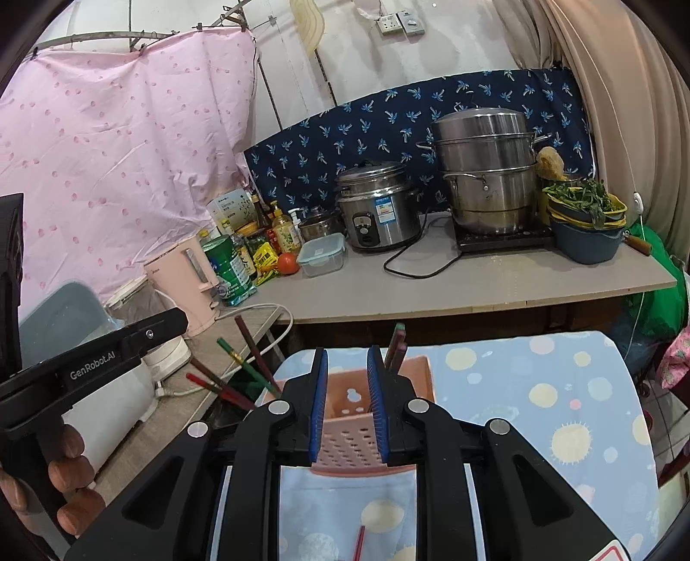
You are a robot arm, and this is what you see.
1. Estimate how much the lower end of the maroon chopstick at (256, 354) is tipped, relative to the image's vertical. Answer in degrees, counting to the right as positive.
28
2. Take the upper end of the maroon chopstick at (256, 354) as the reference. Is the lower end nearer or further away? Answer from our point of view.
further away
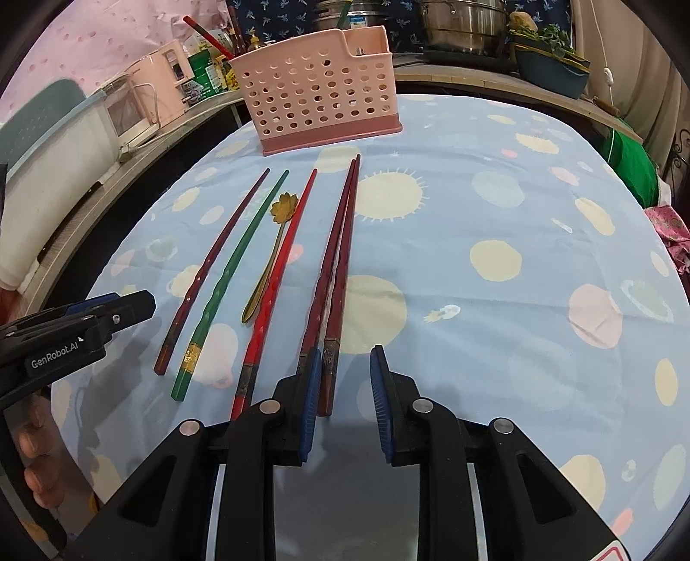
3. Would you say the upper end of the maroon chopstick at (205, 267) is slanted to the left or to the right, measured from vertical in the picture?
right
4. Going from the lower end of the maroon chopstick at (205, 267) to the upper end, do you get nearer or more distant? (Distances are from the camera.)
more distant
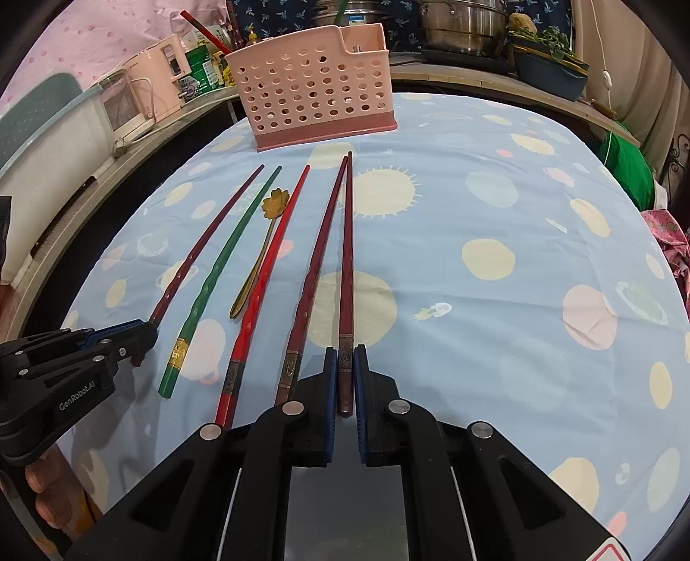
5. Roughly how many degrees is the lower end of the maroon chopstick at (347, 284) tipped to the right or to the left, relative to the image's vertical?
1 degree left
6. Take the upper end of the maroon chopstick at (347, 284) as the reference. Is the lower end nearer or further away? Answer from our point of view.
nearer
